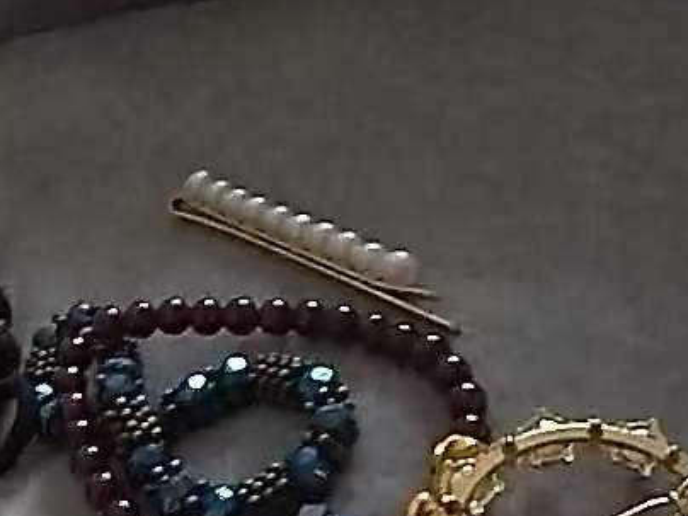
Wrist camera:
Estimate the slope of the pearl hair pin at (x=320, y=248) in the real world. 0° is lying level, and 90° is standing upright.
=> 3°
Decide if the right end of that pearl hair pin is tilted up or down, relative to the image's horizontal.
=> down
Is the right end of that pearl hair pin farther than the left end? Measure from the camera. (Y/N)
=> N
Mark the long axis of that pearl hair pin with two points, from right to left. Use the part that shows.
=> (x=463, y=309) and (x=177, y=186)
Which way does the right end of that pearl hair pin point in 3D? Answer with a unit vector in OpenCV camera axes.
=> [0.71, 0.30, -0.64]
